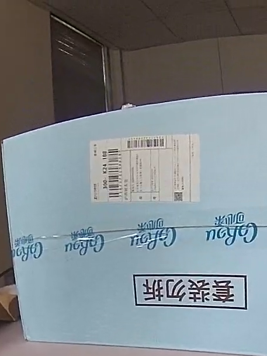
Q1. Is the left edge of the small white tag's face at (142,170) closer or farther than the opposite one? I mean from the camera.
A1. Farther

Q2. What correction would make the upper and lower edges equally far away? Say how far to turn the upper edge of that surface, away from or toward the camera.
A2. Turn it toward the camera by 3 deg

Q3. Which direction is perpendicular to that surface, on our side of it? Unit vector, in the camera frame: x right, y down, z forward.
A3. (-0.42, -0.03, -0.91)

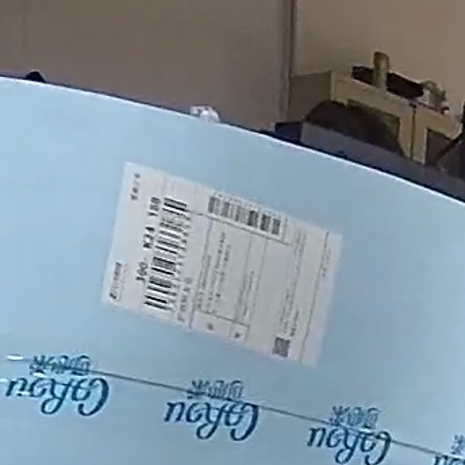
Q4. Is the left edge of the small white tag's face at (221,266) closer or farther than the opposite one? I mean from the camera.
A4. Closer

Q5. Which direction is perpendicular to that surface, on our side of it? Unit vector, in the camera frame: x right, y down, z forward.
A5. (0.35, 0.04, -0.93)

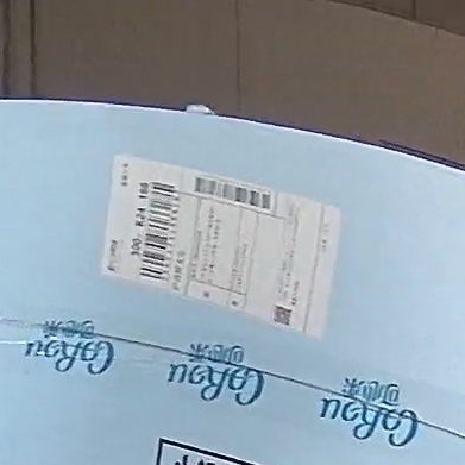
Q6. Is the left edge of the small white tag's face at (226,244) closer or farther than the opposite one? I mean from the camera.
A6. Farther

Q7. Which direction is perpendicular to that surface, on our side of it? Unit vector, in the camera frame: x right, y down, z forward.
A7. (-0.18, -0.13, -0.97)

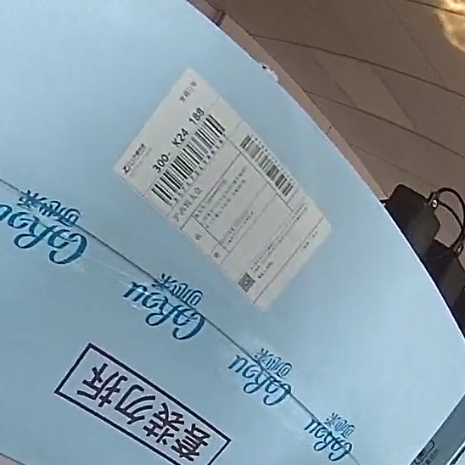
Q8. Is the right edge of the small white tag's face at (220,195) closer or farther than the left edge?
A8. Farther

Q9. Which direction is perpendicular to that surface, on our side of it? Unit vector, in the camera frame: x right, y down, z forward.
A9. (0.49, 0.29, -0.82)

